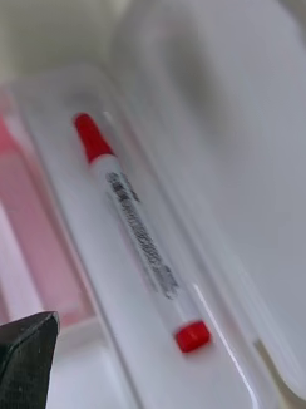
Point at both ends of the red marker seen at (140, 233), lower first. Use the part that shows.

(198, 348) and (79, 114)

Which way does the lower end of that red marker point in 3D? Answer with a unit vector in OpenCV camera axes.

x=0.41, y=0.76, z=-0.50

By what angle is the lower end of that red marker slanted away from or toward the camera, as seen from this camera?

30 degrees toward.

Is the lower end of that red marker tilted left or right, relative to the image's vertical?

Right.

